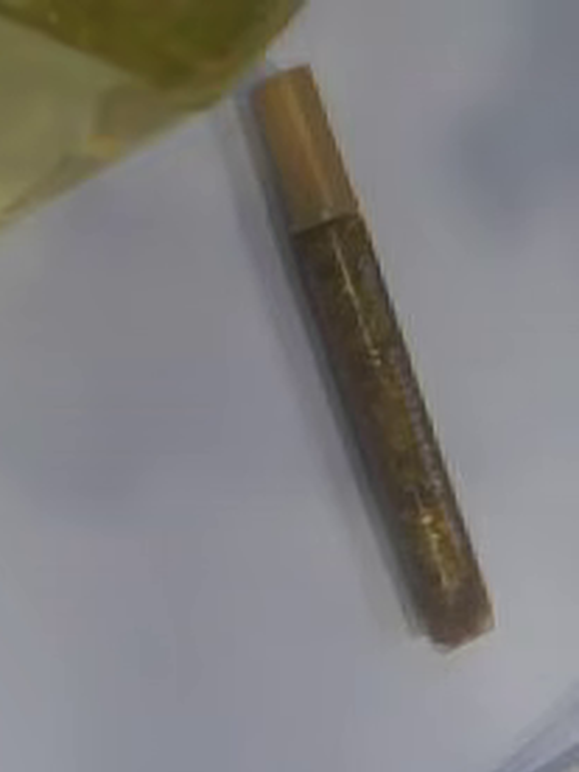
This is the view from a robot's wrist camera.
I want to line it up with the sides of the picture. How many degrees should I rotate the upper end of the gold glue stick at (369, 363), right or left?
turn it 18 deg right
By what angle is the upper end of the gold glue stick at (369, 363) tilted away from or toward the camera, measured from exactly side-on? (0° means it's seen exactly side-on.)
6 deg toward
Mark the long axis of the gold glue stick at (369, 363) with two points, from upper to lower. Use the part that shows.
(275, 77) and (463, 646)
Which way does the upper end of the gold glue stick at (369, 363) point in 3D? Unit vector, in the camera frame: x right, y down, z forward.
(-0.32, -0.94, -0.10)
